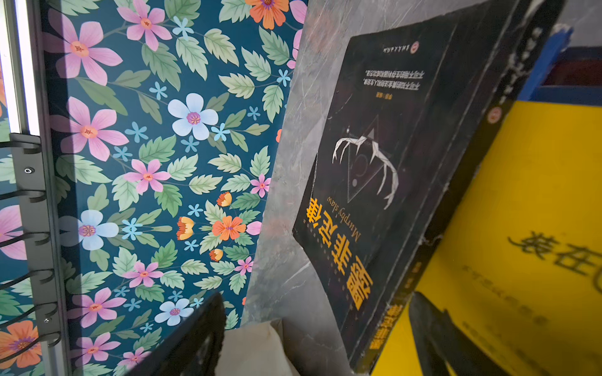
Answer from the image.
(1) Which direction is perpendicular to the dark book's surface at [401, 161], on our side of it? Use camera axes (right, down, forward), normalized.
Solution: [-0.92, -0.08, -0.39]
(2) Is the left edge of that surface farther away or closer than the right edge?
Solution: farther away
